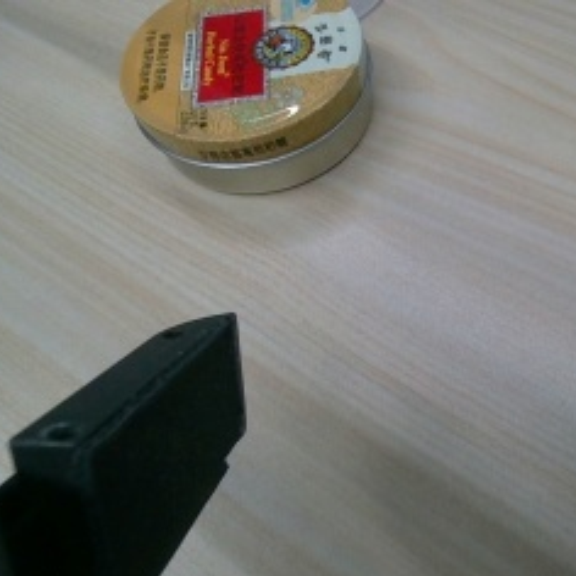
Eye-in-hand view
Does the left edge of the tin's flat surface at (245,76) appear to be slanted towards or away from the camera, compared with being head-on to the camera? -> Away.
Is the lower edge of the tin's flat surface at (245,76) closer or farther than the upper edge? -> Closer.
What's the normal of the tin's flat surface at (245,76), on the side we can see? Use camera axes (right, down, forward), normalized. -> (-0.28, -0.46, -0.85)
